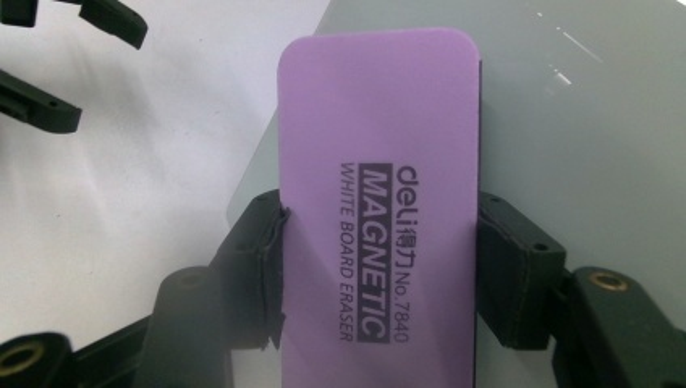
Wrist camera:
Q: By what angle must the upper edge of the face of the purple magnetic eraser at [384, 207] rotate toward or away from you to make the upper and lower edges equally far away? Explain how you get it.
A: Normal (right, down, forward): (-0.16, 0.03, -0.99)
Result: Turn it 4 degrees away from me
